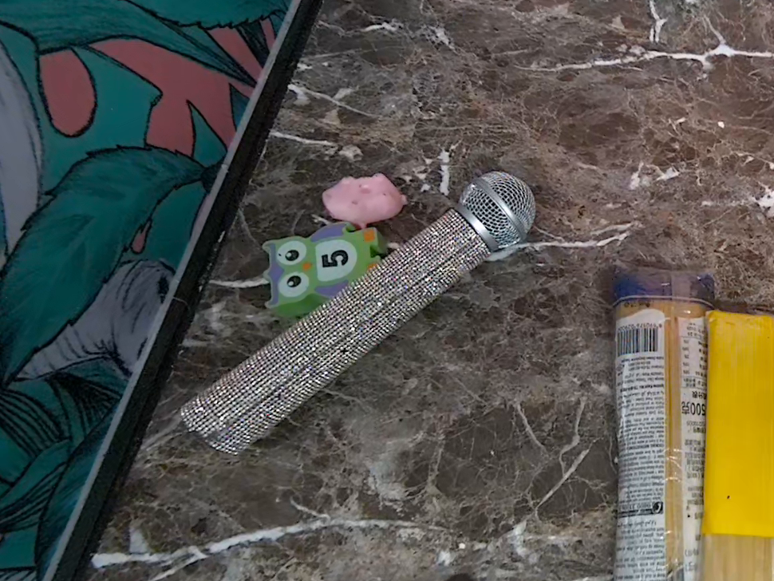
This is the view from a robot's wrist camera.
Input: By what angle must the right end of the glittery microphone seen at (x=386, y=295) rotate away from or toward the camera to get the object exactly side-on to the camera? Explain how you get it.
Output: Ends: right (x=528, y=187); left (x=200, y=437)
Axis, left to right (right, down, forward): (0.76, -0.65, -0.07)
Result: turn it away from the camera by 4°
